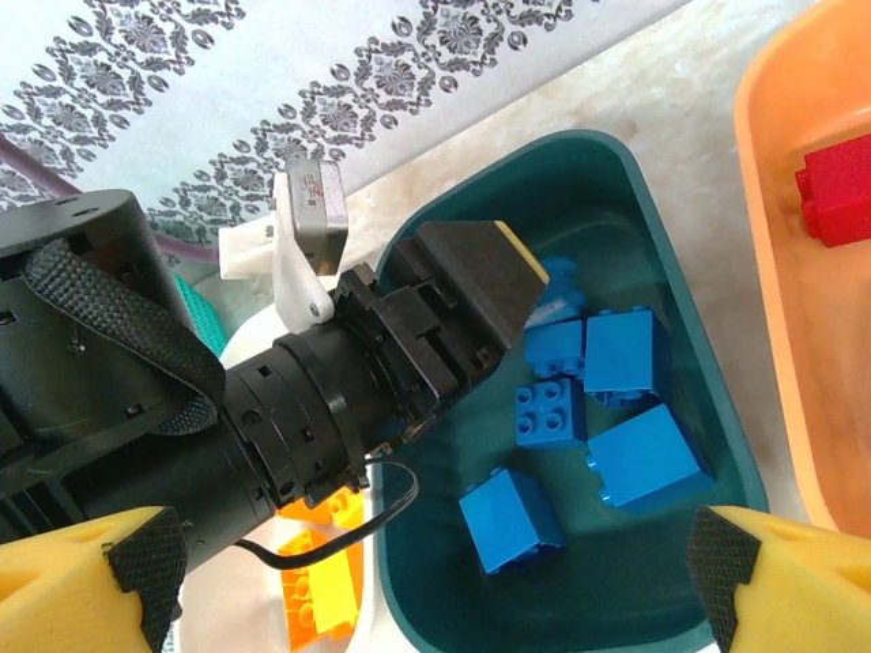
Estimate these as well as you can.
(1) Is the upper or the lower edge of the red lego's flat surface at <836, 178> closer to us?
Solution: Lower.
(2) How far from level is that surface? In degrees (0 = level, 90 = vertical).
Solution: 2 degrees.
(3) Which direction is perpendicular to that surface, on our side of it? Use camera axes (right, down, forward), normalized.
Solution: x=-0.61, y=-0.36, z=-0.71
